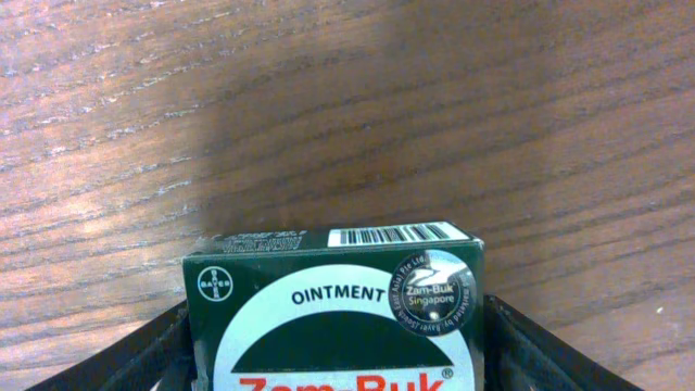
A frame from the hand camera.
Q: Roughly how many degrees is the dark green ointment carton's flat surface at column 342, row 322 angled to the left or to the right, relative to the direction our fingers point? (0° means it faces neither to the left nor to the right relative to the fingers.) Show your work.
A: Normal (right, down, forward): (-0.02, 0.08, -1.00)
Fingers: (0.00, -0.42, 0.91)
Result: 1° left
